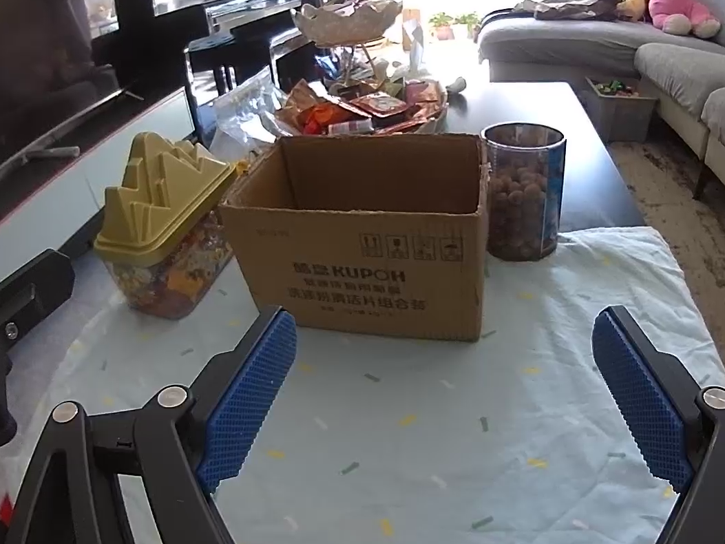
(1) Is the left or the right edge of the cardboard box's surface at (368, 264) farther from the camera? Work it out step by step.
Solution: Normal (right, down, forward): [-0.26, 0.68, -0.69]
Result: Left
